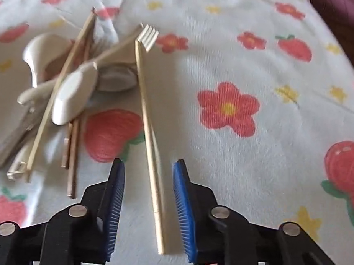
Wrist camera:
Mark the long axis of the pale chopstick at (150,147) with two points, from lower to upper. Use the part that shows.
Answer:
(162,254) and (137,40)
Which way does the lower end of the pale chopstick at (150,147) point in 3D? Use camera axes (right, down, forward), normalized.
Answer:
x=0.17, y=0.84, z=-0.51
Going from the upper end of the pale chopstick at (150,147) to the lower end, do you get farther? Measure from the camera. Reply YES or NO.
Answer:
NO
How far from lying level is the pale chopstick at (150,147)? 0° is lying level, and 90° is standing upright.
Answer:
0 degrees.
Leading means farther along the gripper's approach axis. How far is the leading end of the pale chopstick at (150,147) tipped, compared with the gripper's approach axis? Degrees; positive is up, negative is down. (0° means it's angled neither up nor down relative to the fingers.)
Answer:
37
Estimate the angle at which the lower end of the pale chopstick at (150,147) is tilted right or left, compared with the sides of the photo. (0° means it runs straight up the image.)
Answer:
7 degrees right.
